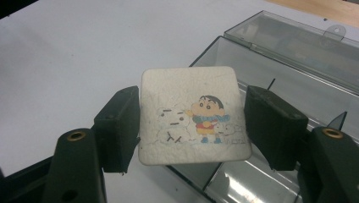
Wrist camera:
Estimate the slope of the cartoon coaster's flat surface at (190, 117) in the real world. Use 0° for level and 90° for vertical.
12°
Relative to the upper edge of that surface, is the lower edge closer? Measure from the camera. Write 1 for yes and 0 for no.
1
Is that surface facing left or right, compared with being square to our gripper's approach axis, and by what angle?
Right by 4°
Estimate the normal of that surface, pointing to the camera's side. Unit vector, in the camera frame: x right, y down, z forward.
x=0.06, y=-0.39, z=-0.92
